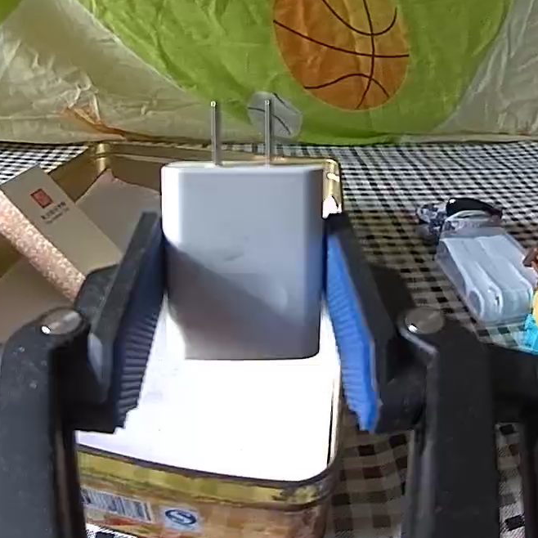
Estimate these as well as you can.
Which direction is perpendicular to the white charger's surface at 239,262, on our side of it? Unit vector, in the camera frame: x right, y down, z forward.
(0.01, 0.28, -0.96)

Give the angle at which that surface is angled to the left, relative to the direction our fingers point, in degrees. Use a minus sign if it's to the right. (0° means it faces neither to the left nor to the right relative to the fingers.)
3

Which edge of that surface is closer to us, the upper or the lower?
The upper edge.

